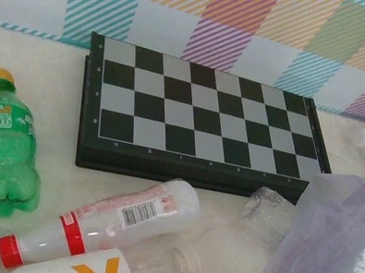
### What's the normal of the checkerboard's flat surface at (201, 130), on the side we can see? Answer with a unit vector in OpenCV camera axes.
(0.40, -0.56, -0.72)

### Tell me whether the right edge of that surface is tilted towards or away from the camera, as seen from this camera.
Away from the camera

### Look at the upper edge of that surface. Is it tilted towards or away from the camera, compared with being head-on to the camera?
Away from the camera

